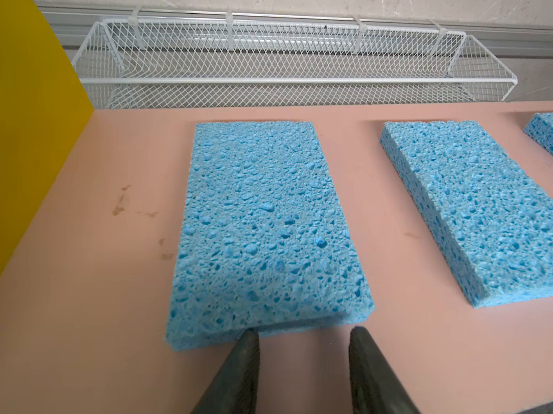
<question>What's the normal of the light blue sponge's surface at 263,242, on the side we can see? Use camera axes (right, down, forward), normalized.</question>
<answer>x=0.00, y=-0.65, z=-0.76</answer>
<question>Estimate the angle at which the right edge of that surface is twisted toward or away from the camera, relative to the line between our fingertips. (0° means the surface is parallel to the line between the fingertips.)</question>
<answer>5 degrees away.</answer>
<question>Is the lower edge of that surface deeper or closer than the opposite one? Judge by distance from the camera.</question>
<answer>Closer.</answer>
